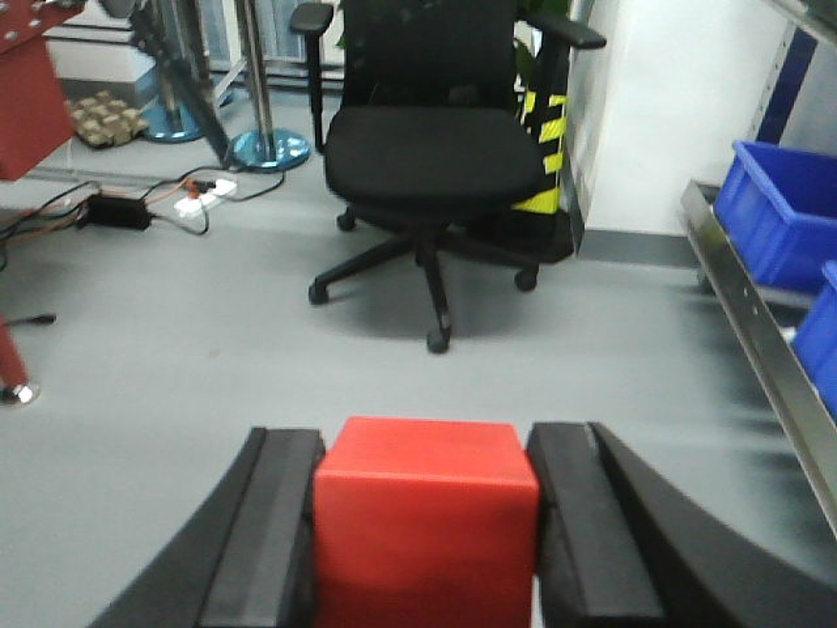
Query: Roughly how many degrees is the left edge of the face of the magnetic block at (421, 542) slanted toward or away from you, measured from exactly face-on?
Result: toward by 2 deg
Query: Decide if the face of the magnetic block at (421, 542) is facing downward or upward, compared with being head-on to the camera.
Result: down
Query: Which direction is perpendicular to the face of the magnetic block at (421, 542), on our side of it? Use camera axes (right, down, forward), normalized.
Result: (0.02, 0.30, -0.95)
